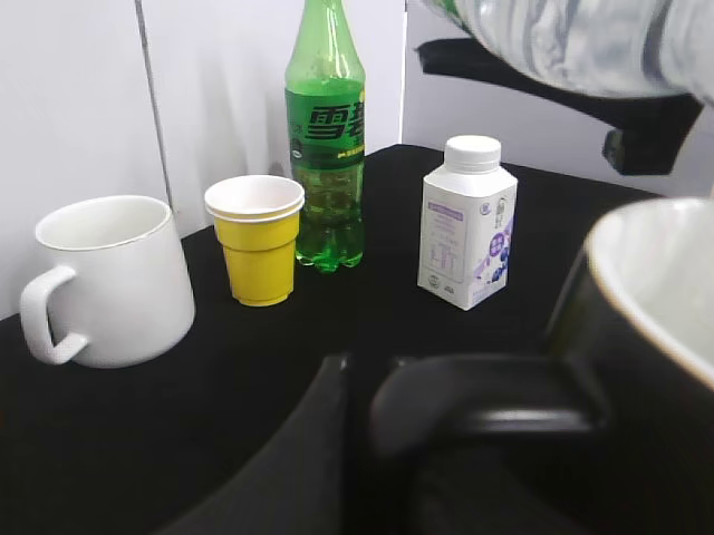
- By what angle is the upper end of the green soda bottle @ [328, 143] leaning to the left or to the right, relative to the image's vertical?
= To the left by 3 deg.
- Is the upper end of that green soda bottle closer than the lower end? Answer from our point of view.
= Yes.
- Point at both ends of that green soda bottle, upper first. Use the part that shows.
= [322, 0] and [334, 272]
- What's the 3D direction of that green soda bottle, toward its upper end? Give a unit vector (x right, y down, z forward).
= (-0.02, -0.86, -0.51)
